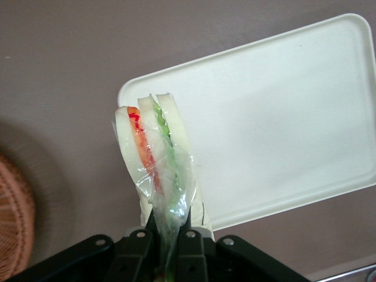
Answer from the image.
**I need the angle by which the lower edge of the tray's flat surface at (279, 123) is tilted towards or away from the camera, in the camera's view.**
Away from the camera by 6°.

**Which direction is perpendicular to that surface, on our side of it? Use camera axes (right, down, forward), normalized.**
(0.01, 0.16, -0.99)

